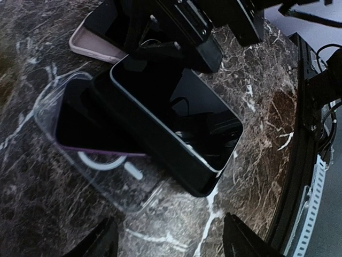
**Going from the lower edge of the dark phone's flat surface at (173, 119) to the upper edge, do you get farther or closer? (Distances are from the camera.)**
Farther

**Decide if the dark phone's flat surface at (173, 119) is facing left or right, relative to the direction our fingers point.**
Right

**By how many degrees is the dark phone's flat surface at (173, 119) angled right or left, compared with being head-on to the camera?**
25° right

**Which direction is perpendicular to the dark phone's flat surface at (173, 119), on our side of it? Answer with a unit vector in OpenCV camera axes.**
x=0.38, y=-0.27, z=-0.88

